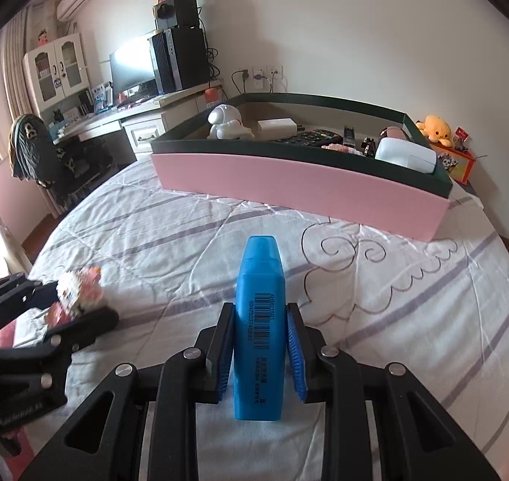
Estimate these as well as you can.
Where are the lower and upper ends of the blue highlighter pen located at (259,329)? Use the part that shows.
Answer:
(257,421) and (260,235)
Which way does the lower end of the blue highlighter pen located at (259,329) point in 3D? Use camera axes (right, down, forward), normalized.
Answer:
(-0.03, 0.88, -0.48)
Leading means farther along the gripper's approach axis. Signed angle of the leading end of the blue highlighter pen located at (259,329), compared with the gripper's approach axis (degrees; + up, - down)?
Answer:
50
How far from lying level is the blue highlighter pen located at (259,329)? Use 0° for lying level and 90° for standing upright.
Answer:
15°
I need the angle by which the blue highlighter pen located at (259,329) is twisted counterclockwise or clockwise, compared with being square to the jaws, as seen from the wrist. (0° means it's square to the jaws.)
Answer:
clockwise by 1°
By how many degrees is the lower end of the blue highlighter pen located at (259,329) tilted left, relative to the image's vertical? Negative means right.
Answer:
1
